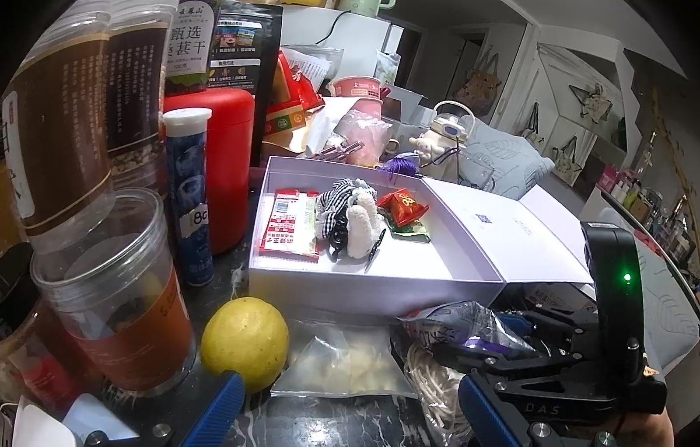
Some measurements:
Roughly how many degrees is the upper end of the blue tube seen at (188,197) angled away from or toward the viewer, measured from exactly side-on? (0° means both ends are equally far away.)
toward by 28°
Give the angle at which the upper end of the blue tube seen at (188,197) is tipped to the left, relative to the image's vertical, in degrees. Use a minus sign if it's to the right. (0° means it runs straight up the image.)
3
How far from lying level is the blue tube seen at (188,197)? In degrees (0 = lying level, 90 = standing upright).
88°
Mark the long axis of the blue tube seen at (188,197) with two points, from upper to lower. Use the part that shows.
(188,107) and (199,286)
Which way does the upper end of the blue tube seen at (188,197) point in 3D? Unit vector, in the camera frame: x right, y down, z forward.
(0.25, -0.84, -0.48)
